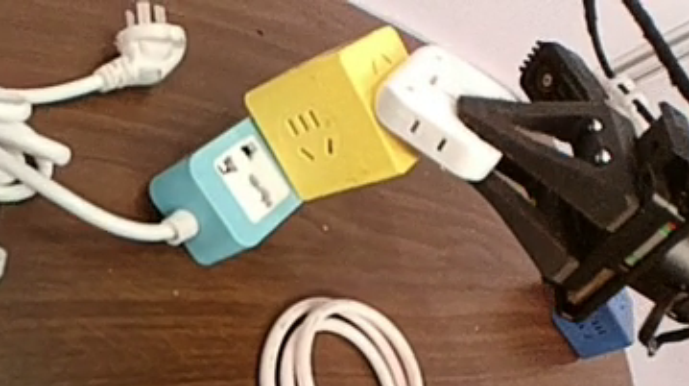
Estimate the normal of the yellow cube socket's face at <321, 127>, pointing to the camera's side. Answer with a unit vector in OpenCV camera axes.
x=-0.45, y=0.37, z=-0.81
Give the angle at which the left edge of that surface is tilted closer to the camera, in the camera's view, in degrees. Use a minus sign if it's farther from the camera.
-30
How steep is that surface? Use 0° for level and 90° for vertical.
88 degrees
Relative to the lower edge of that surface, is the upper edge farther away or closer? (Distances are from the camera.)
Closer
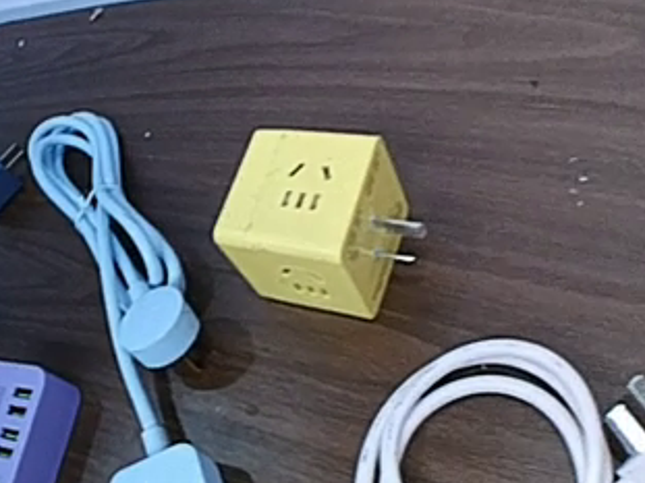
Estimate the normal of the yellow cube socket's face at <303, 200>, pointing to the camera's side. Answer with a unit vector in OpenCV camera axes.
x=-0.30, y=-0.49, z=-0.82
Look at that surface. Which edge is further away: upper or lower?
Upper
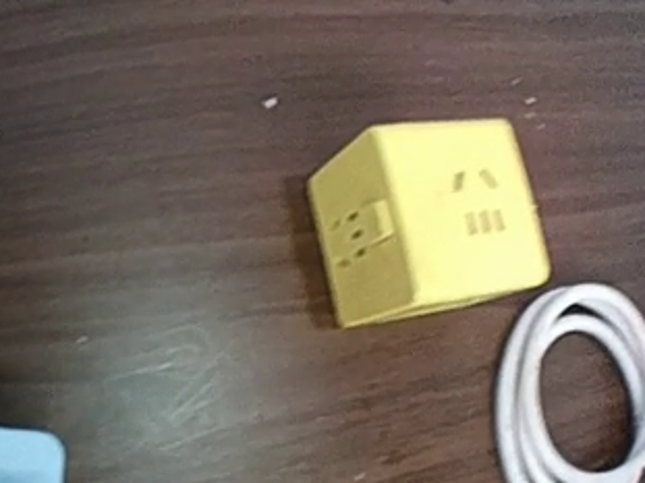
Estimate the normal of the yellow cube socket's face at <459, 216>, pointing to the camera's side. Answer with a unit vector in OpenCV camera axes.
x=0.41, y=-0.23, z=-0.88
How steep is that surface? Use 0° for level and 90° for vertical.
1 degree
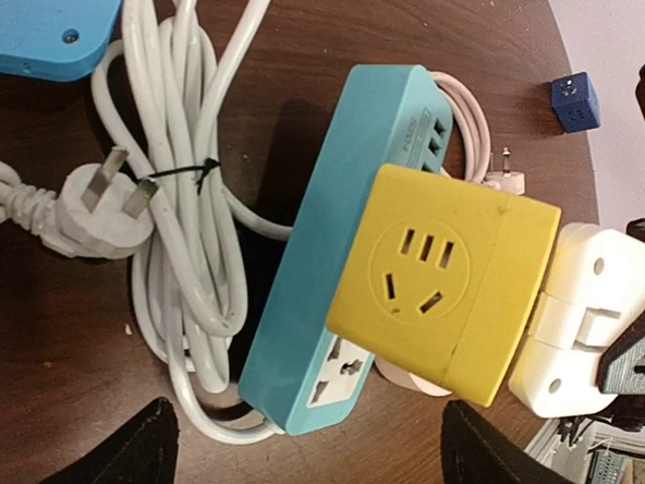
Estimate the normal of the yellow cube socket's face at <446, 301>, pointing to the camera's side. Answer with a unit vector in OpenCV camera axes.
x=-0.53, y=-0.14, z=-0.84
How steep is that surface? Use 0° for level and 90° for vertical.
67 degrees
